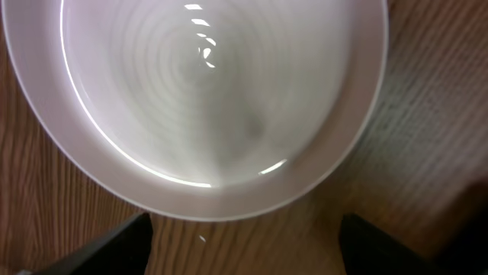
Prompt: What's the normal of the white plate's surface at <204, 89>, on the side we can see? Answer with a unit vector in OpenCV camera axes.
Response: [-0.04, 0.37, -0.93]

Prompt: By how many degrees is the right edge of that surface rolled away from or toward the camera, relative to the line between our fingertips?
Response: 2° toward

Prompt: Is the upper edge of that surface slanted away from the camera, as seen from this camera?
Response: No

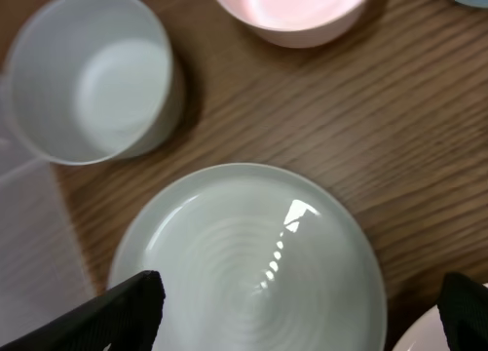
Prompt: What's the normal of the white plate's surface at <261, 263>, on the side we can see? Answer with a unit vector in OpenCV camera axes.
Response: [-0.29, -0.09, -0.95]

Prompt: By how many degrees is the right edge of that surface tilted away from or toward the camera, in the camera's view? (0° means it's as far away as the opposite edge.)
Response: 14° toward

